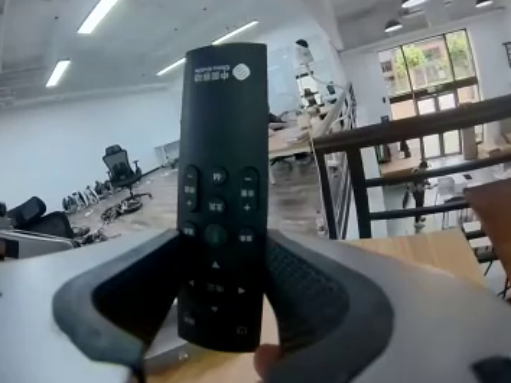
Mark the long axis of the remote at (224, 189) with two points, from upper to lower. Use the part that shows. (228, 42) and (218, 351)
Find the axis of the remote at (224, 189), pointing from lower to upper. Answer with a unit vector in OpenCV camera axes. (0.03, -0.99, -0.13)
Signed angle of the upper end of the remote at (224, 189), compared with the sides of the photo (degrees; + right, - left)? 2
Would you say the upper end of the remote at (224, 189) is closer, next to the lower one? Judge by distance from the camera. yes
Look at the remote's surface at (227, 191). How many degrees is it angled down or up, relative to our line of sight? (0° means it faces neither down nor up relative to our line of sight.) 8 degrees down
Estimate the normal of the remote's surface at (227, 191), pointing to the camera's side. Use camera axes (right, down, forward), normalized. (0.03, 0.14, -0.99)
